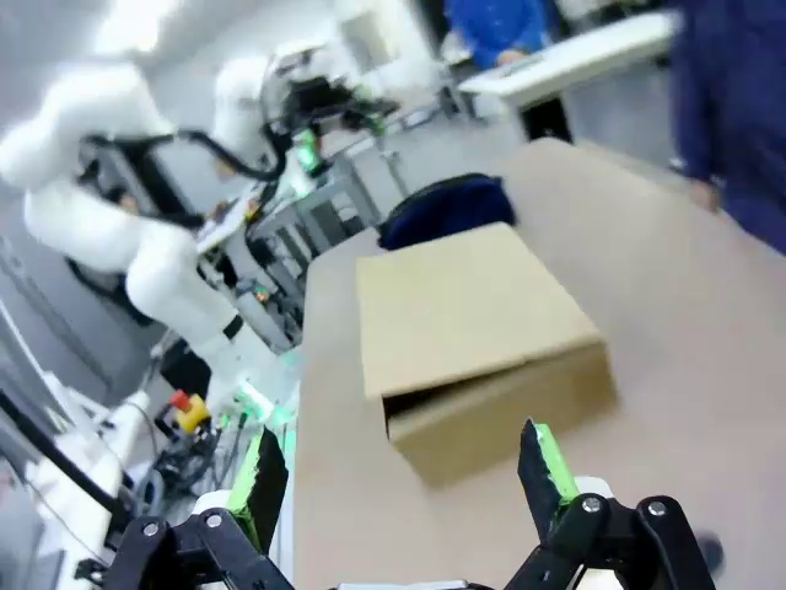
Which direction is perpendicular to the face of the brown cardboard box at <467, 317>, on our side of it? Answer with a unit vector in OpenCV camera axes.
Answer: x=-0.25, y=-0.84, z=-0.48
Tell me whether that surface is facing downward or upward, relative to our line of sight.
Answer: Up
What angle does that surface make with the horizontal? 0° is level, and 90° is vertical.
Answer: 14 degrees
